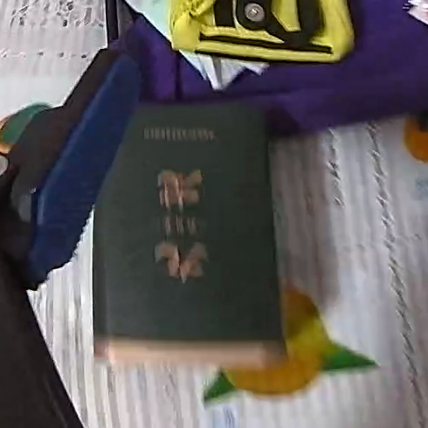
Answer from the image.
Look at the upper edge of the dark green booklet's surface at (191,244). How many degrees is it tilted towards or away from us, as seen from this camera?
Away from us by 6°
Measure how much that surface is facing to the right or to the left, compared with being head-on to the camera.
To the left by 5°
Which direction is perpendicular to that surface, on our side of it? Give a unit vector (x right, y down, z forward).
x=-0.05, y=-0.16, z=-0.99
